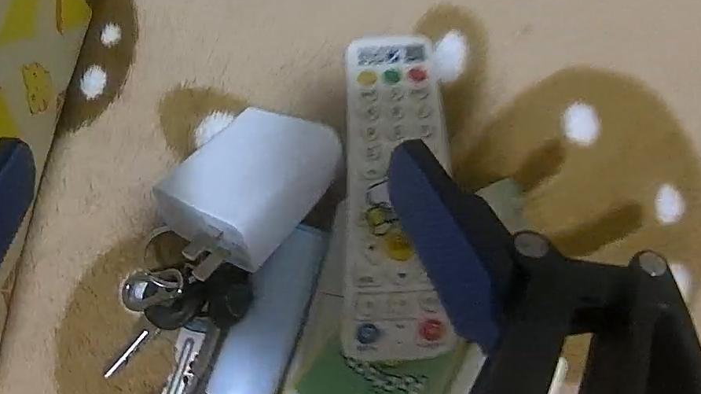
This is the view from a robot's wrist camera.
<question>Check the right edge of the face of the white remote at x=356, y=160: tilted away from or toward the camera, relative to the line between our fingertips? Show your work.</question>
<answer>Normal (right, down, forward): [0.01, -0.36, -0.93]
Line between the fingertips: [0.96, -0.05, 0.28]
Result: toward the camera</answer>
